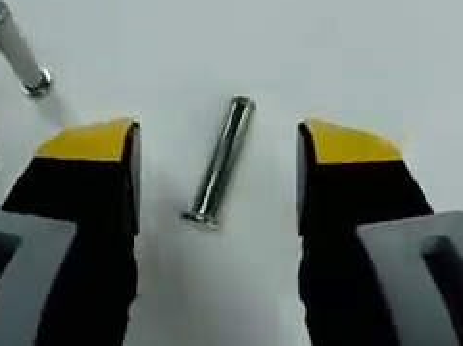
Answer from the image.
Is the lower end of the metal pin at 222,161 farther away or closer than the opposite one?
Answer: Closer
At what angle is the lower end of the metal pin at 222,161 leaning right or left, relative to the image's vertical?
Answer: Left by 20 deg
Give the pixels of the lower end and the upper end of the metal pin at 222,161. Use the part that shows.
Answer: 199,224 and 244,97
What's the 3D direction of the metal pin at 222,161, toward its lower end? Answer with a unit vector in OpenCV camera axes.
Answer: x=-0.29, y=0.92, z=-0.25
